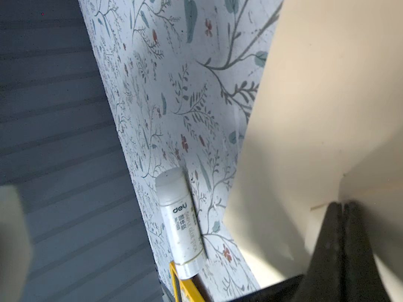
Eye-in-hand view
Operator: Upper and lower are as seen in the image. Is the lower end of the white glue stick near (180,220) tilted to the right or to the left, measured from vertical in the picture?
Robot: To the right.
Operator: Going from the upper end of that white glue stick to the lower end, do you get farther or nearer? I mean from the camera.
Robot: Farther.
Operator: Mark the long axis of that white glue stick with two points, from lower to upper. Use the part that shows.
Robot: (194,275) and (167,170)
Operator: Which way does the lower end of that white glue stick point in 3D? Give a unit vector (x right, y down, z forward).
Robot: (0.27, 0.93, 0.25)
